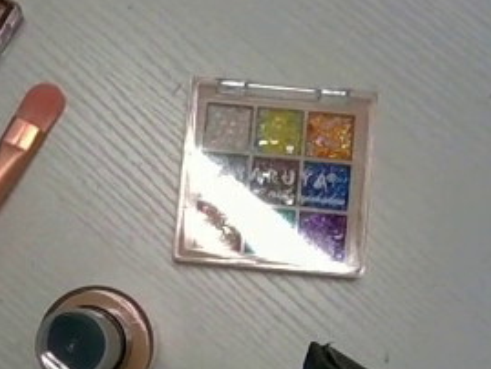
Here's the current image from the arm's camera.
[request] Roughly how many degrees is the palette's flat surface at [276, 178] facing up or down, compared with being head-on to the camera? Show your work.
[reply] Normal (right, down, forward): [0.08, -0.21, -0.97]
Result: 13 degrees up
